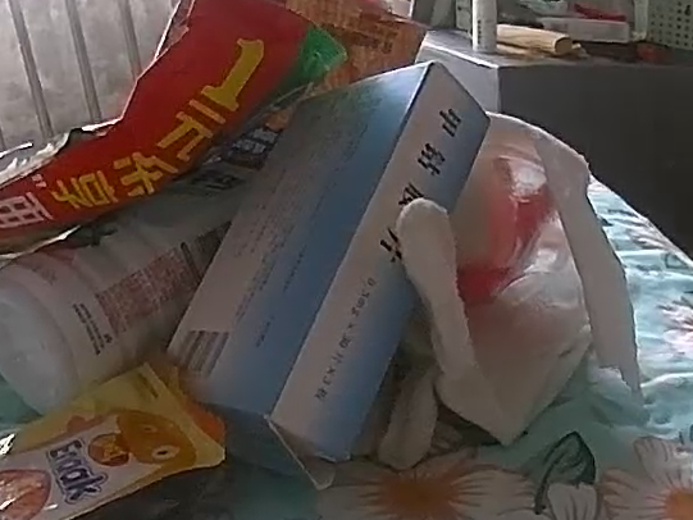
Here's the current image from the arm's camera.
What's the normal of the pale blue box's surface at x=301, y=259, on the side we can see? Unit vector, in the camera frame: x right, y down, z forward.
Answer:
[-0.63, -0.54, -0.56]
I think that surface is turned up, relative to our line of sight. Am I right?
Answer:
Yes
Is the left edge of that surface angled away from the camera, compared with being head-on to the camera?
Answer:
Yes
